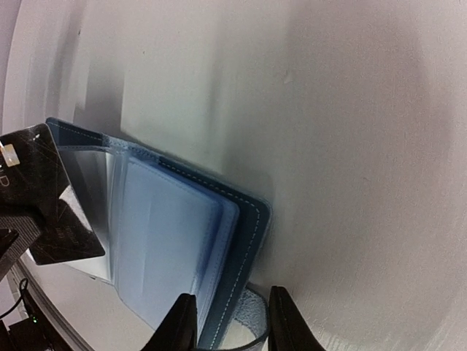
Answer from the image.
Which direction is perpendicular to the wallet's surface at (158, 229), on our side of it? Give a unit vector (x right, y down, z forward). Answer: [-0.50, 0.09, -0.86]
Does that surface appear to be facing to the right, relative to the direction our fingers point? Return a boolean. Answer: False
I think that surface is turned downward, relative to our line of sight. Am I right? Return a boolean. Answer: True
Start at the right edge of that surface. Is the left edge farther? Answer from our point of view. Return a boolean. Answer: True
